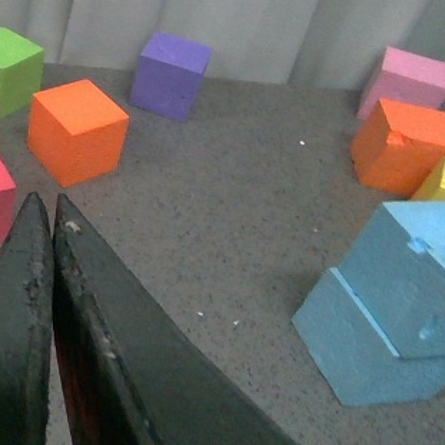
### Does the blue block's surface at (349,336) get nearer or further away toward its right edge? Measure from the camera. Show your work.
Normal (right, down, forward): [-0.85, 0.05, -0.52]
Result: nearer

